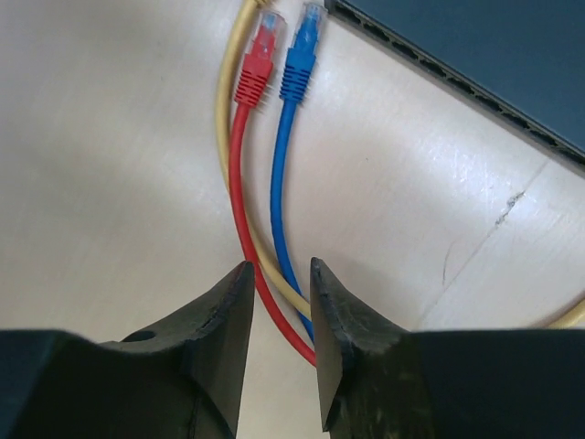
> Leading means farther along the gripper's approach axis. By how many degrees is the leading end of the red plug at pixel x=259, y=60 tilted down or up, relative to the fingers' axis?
47 degrees up.
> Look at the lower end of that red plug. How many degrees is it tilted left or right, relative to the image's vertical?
18 degrees left.
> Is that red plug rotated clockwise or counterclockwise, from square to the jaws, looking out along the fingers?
Clockwise.
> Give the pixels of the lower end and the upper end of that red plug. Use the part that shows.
x=244, y=105 and x=274, y=12
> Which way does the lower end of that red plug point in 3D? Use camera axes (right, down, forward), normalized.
x=-0.33, y=0.94, z=0.11
